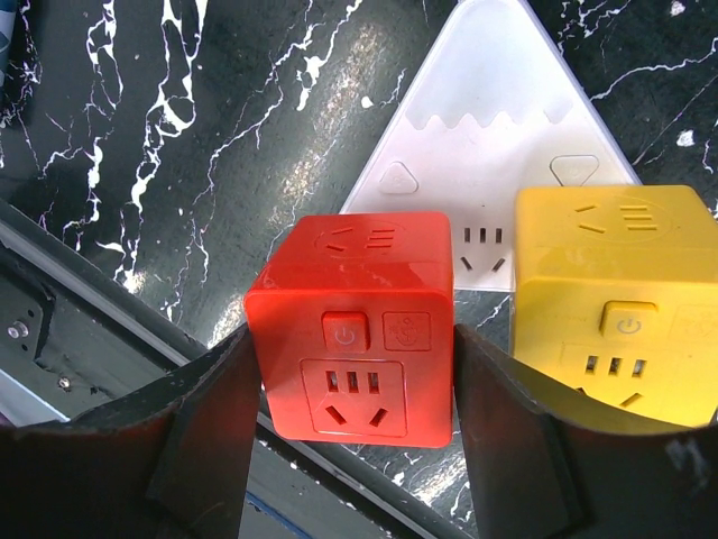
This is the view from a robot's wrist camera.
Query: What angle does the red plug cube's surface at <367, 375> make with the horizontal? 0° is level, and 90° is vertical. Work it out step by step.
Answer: Normal (right, down, forward): [-0.18, 0.45, -0.88]
Up: [-0.30, 0.37, -0.88]
Result: 9 degrees
